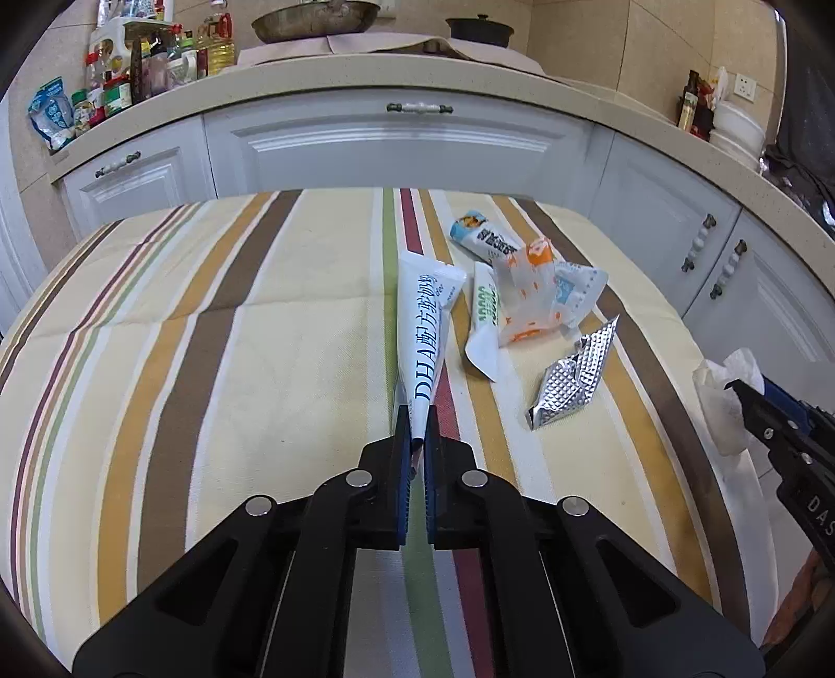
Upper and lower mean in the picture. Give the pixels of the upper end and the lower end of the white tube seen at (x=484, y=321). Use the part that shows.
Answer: (x=485, y=261) and (x=482, y=381)
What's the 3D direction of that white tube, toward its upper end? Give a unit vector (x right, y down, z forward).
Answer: (0.16, -0.76, 0.63)
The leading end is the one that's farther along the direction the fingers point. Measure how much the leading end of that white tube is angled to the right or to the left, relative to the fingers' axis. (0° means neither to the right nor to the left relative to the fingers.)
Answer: 11° to the right
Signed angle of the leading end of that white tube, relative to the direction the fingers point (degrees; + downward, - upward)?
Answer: -35
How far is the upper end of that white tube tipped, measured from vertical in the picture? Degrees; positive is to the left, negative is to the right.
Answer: -2
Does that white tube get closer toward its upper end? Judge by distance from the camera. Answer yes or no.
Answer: No
